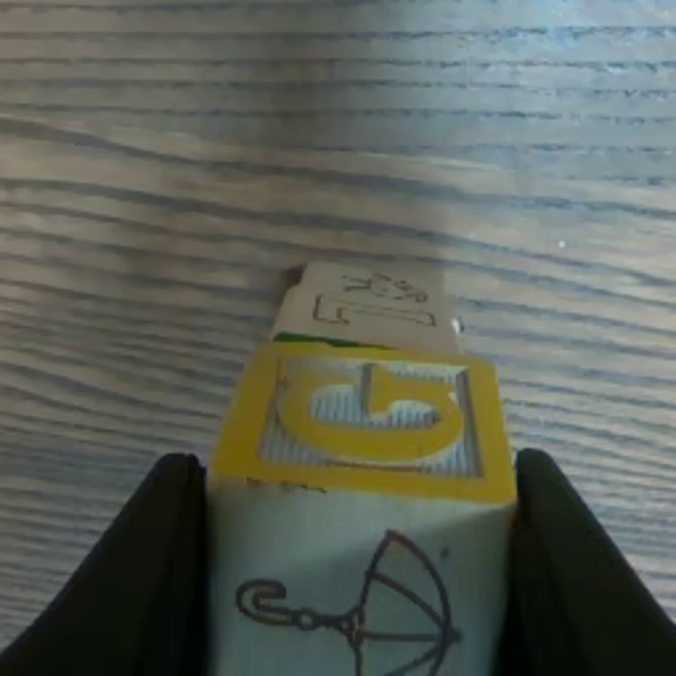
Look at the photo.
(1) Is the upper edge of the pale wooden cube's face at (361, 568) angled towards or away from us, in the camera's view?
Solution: Towards.
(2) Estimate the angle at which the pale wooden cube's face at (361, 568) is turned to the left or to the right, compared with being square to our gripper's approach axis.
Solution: Left by 3 deg.
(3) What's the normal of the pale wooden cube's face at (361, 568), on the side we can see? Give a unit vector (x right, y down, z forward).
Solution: (-0.04, 0.35, -0.94)
